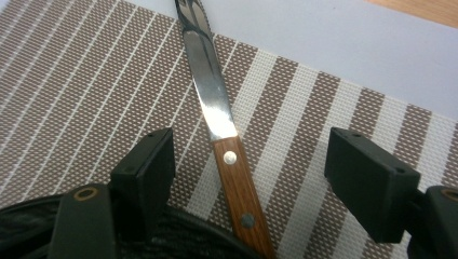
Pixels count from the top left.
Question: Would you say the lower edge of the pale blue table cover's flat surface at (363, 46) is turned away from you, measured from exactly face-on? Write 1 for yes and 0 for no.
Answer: 0

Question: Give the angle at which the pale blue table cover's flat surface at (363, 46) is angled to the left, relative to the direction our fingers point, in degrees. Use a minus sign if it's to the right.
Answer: 4

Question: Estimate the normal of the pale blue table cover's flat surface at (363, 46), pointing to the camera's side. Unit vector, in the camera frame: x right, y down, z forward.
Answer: x=-0.06, y=-0.22, z=-0.97

